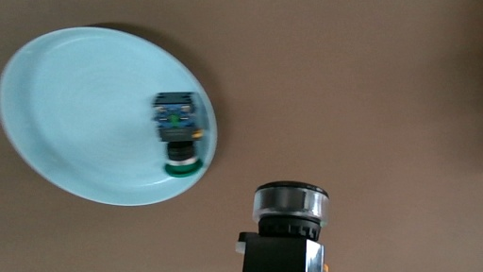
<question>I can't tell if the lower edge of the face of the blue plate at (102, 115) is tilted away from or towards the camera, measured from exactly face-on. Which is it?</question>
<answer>Away from the camera.</answer>
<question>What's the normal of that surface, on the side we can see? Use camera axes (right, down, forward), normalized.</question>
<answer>[-0.01, 0.48, -0.88]</answer>
